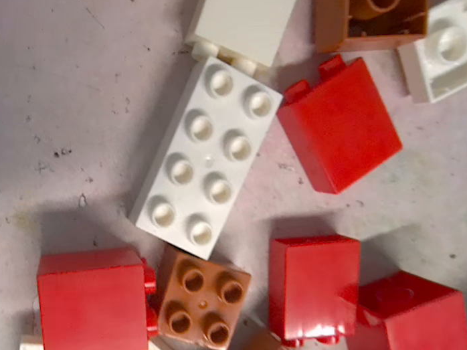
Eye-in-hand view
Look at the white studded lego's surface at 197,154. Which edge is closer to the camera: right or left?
The left edge.
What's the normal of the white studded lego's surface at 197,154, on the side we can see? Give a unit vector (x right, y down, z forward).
[0.39, 0.06, -0.92]
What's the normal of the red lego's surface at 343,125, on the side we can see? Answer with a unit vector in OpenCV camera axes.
[0.37, 0.05, -0.93]
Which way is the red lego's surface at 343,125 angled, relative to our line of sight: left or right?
Right.
